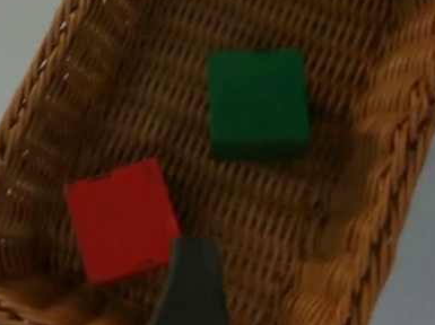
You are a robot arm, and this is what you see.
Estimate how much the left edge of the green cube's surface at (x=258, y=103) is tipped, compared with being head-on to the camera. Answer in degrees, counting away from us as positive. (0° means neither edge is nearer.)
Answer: -3
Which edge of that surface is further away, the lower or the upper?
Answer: The upper edge.
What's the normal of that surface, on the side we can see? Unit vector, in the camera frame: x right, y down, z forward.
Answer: [0.00, -0.19, -0.98]
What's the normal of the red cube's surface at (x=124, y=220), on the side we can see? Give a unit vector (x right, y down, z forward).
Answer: [0.02, -0.17, -0.98]
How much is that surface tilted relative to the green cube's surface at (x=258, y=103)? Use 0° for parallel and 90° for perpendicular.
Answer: 2 degrees.
